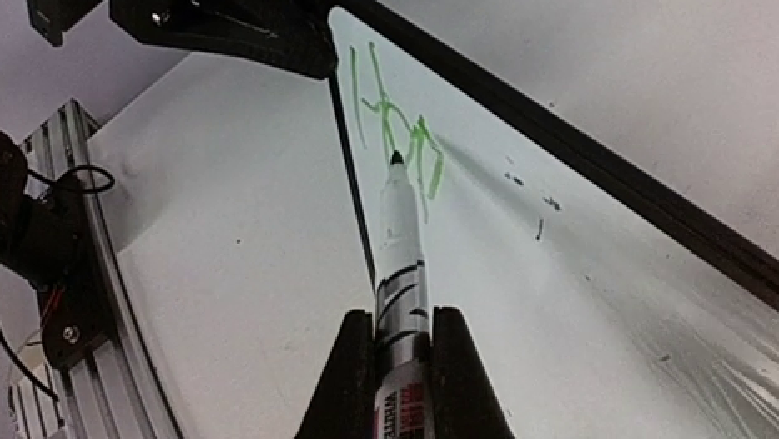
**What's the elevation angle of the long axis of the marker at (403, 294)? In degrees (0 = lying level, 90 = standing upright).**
20 degrees.

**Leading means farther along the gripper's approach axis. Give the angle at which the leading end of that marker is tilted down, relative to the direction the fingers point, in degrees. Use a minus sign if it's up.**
5

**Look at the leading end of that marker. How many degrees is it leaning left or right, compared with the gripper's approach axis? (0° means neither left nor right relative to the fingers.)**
1 degree left.

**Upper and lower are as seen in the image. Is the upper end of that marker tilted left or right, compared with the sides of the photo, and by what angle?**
1 degree left.

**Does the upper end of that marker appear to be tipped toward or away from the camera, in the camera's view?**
Away.

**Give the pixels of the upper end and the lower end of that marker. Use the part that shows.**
(400, 151) and (405, 438)

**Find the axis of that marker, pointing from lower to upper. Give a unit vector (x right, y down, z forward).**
[0.01, -0.64, 0.77]

